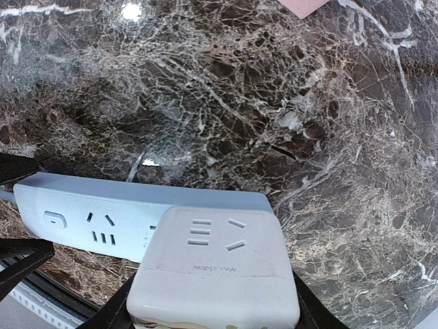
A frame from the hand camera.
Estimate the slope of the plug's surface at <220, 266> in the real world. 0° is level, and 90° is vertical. 84°
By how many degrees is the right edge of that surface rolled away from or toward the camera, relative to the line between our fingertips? 4° away from the camera
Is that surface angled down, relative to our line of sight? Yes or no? no
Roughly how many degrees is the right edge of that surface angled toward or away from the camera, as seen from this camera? 6° away from the camera
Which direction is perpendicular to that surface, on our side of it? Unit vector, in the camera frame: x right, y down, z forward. (0.07, -0.89, -0.44)
